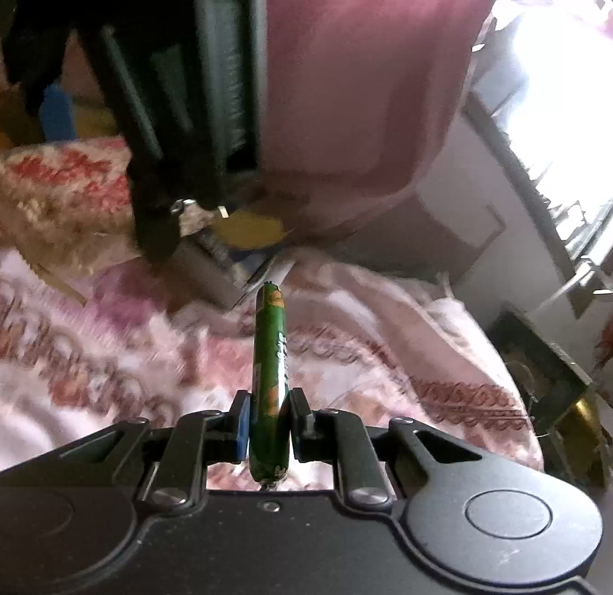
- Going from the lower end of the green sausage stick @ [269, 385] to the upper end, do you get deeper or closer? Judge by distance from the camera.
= Deeper.
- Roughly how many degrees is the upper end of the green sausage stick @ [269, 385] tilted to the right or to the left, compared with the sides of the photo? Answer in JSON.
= {"direction": "none", "degrees": 0}
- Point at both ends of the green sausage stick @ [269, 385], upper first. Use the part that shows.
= [269, 281] and [269, 487]
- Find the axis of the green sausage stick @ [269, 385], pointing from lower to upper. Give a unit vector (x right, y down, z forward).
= x=-0.08, y=-0.65, z=0.75
